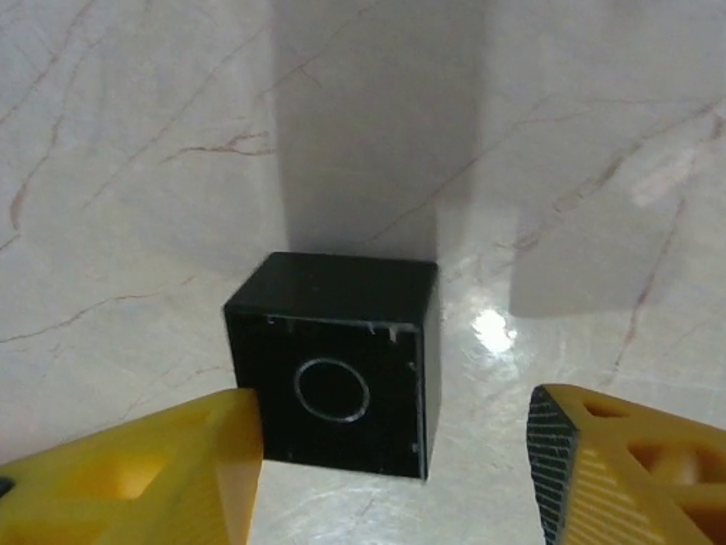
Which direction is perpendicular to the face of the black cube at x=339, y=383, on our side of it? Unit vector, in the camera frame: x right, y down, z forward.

[-0.24, 0.44, -0.87]

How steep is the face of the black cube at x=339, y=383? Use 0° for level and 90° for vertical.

6°.

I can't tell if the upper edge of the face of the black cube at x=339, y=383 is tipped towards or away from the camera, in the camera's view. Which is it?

Towards.

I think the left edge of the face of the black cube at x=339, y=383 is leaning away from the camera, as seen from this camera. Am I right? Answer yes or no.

Yes.

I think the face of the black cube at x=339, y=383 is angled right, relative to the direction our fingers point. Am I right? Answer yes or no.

No.

